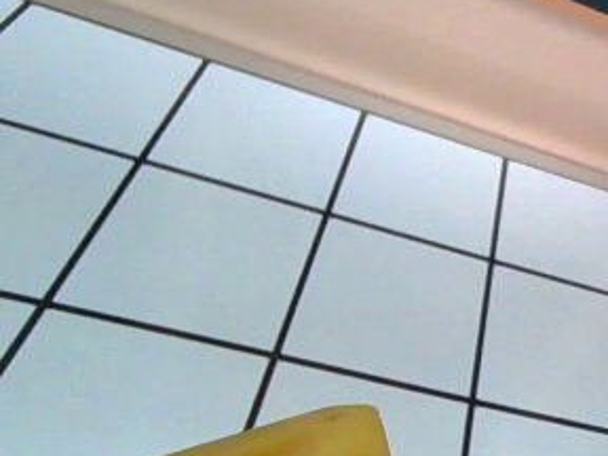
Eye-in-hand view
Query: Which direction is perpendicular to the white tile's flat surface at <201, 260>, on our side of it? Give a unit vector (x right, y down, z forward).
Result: (0.18, -0.65, -0.74)
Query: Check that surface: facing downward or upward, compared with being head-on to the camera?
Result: Up.
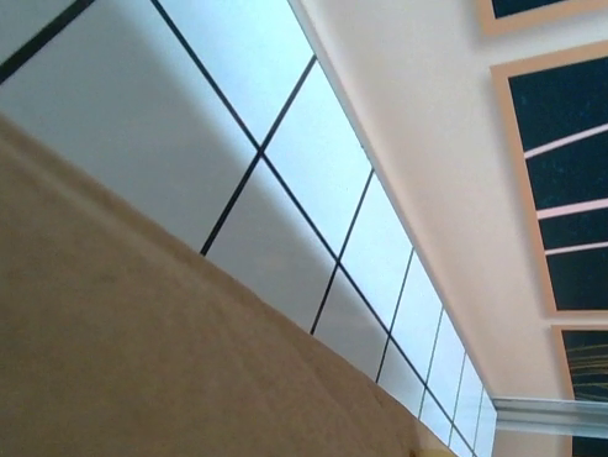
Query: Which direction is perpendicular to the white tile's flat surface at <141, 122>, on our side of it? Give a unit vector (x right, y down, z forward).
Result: (0.81, -0.09, -0.58)
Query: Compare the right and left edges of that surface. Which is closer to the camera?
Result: Left.
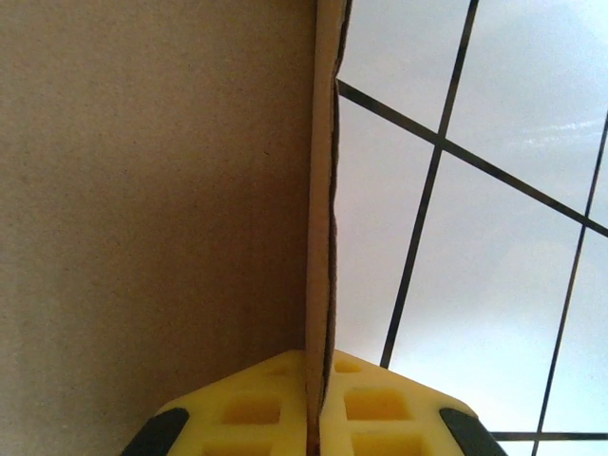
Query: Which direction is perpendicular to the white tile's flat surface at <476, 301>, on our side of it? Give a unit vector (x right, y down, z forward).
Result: (0.46, 0.06, -0.88)
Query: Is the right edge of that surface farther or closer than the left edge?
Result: Farther.
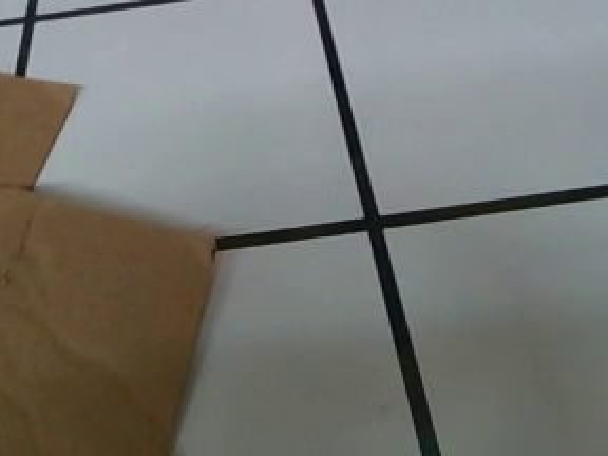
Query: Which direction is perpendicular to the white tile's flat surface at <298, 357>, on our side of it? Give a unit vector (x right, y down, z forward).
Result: (-0.06, -0.57, -0.82)
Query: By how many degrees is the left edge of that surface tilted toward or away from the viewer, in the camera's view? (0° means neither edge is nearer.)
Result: Away by 4 deg.
